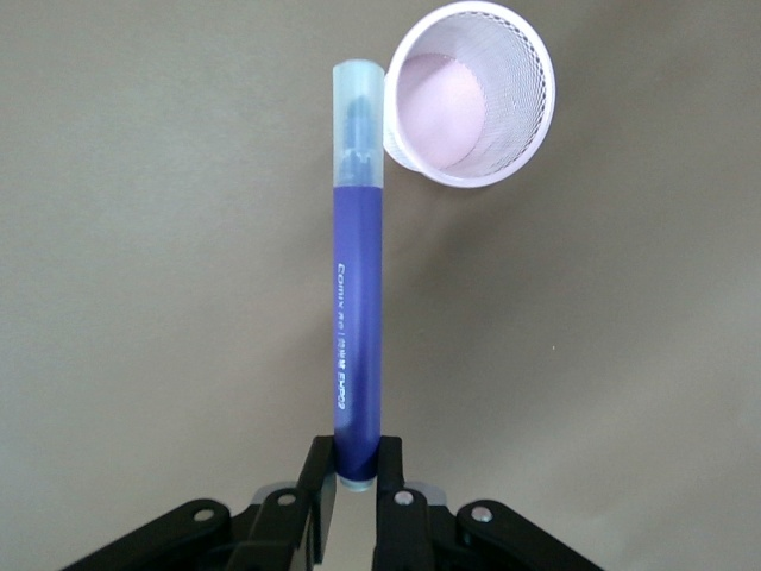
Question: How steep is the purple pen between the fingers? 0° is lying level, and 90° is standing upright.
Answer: 13 deg

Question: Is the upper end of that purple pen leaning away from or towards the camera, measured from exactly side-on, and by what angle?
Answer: 2 deg towards

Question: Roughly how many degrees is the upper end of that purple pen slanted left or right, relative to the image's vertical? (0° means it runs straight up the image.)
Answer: 1 deg left

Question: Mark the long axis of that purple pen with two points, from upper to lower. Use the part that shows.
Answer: <355, 60> and <359, 490>

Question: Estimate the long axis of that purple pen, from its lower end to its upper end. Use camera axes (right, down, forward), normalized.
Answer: (-0.01, -1.00, -0.04)

